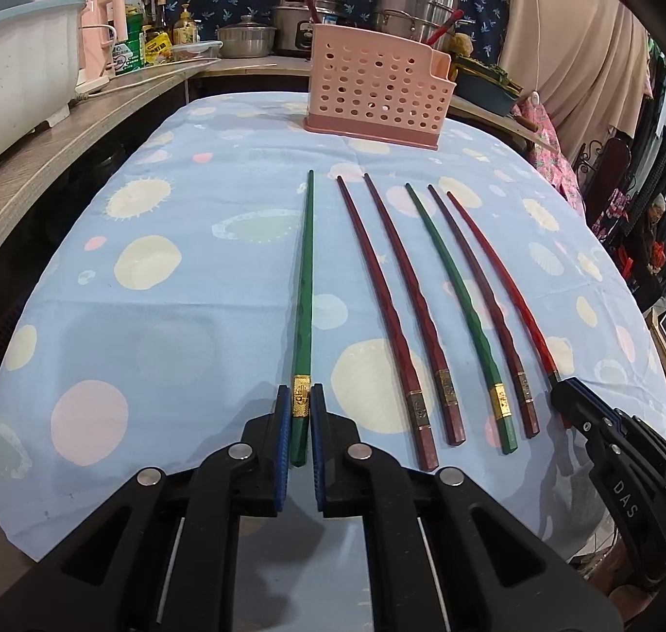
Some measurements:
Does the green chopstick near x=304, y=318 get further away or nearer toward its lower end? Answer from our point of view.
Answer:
nearer
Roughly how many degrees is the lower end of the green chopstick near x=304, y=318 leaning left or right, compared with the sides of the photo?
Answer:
left by 3 degrees
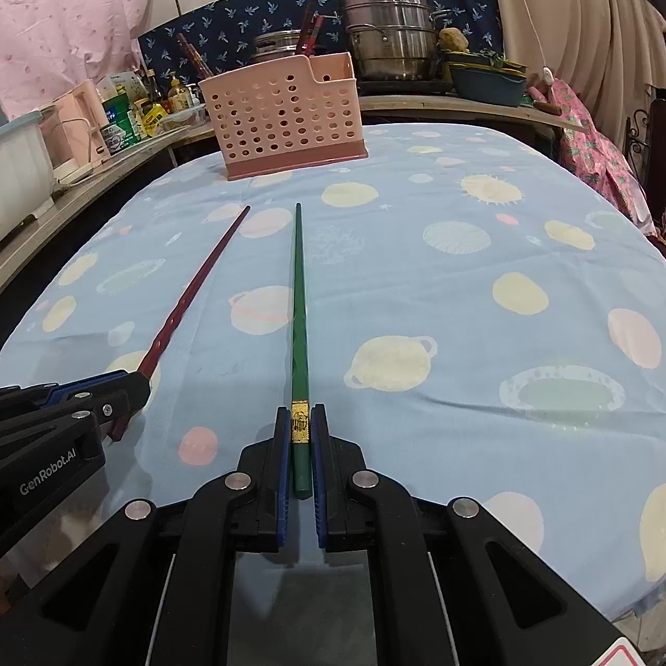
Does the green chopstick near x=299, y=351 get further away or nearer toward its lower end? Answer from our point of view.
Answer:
nearer
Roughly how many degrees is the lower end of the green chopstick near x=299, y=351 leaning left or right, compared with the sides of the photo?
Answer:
right by 1 degree
